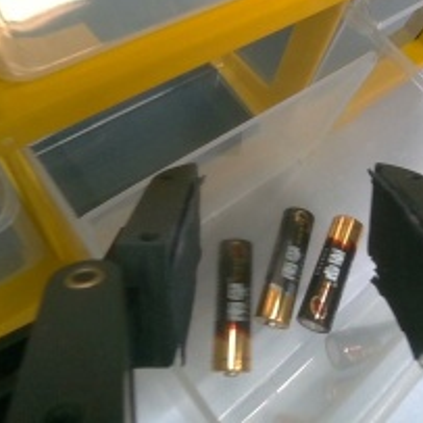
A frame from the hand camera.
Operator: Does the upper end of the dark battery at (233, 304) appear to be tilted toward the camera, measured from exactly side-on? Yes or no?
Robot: no
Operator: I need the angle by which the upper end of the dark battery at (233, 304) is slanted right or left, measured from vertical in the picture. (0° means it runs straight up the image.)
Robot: 3° right
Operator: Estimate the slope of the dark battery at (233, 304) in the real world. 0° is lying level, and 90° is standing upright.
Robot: 1°
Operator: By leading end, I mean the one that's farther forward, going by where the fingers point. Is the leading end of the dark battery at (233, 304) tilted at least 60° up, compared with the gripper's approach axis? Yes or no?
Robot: no
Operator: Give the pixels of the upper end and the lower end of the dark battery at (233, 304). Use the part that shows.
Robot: (236, 240) and (230, 374)
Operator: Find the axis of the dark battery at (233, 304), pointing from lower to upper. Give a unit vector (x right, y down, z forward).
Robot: x=0.07, y=-0.92, z=0.39
